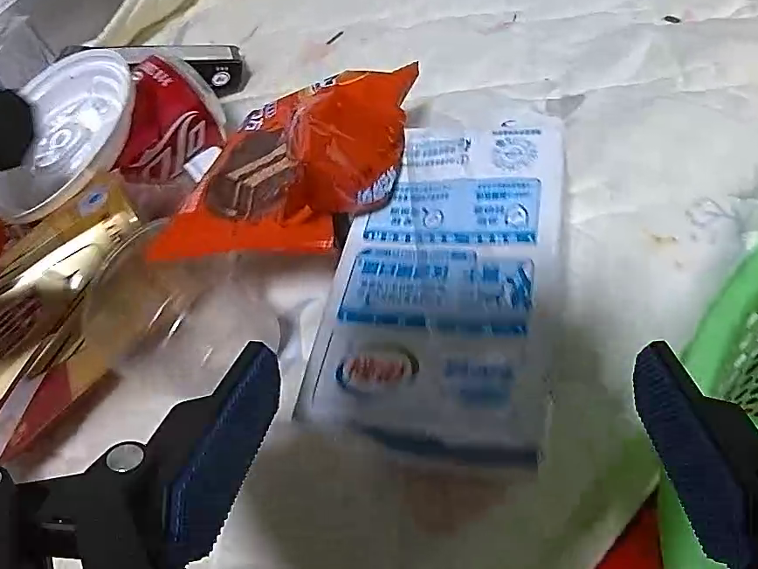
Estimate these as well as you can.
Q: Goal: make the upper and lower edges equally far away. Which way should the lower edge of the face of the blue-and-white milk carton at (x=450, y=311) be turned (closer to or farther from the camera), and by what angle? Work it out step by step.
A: Normal (right, down, forward): [-0.29, -0.51, -0.81]
Result: turn it 28 deg farther from the camera
